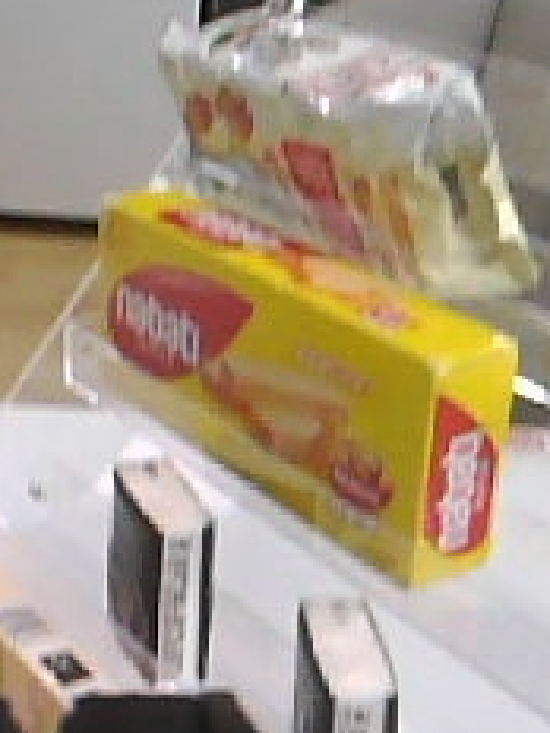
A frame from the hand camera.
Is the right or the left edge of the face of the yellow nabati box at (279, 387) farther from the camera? Left.
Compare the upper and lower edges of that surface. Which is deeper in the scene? Lower.
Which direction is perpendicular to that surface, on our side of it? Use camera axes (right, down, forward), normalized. (-0.77, 0.23, -0.60)
